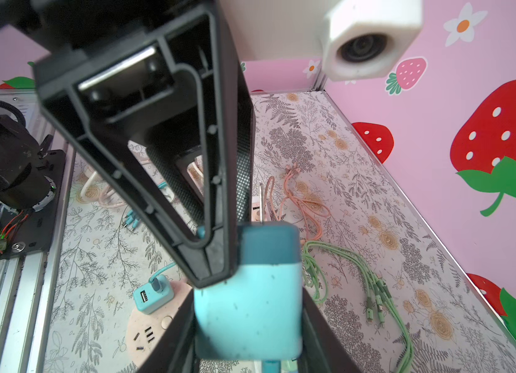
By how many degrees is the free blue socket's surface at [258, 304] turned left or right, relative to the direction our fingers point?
Left by 2°
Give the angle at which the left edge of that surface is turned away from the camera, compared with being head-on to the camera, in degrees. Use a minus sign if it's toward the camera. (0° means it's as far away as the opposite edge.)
-2
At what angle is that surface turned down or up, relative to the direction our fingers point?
Up by 33°
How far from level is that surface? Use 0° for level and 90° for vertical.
31°
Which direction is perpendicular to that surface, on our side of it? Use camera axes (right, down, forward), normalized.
[0.03, -0.09, -1.00]
